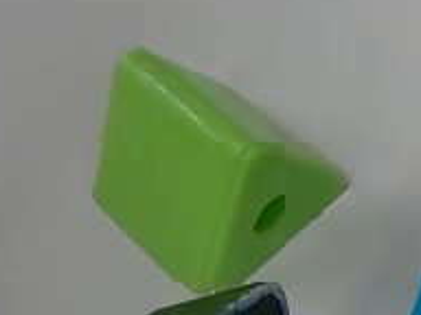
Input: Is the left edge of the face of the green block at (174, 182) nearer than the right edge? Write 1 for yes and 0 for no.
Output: 0
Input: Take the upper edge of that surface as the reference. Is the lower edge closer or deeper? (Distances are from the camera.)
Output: Deeper.
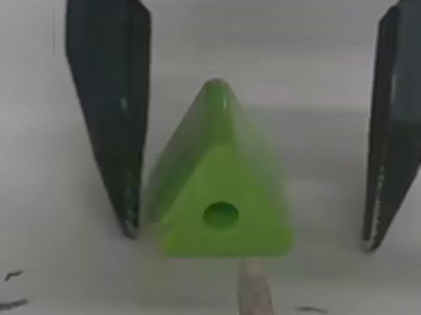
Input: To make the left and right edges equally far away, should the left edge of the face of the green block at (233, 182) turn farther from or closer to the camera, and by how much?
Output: Turn it 2° farther from the camera.
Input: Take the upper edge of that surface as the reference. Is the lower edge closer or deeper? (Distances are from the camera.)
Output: Deeper.
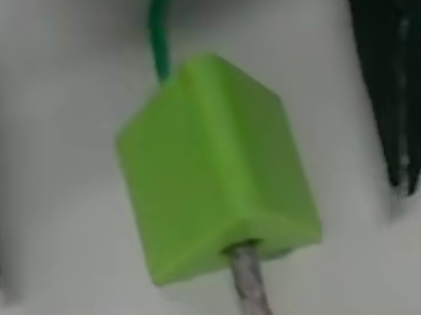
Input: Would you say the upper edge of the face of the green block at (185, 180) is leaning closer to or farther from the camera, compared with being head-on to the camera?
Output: Farther.
